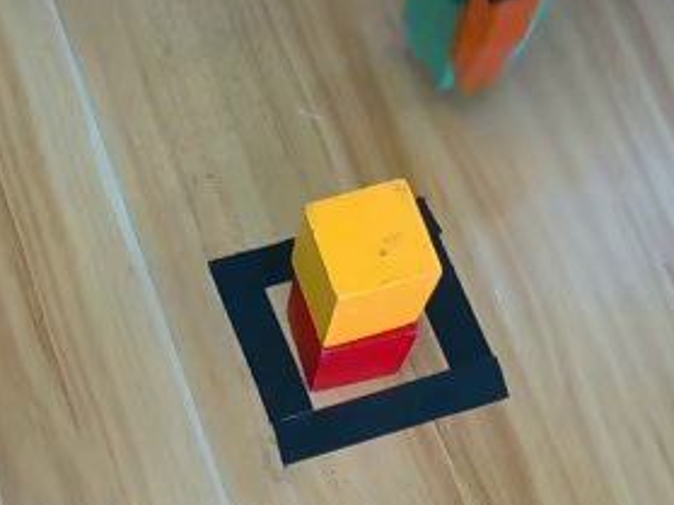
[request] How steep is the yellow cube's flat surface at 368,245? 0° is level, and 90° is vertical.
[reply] 1 degree
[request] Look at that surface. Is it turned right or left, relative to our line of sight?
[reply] right
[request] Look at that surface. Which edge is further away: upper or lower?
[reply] the upper edge
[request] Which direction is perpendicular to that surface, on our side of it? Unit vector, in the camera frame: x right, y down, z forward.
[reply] [0.12, -0.53, -0.84]
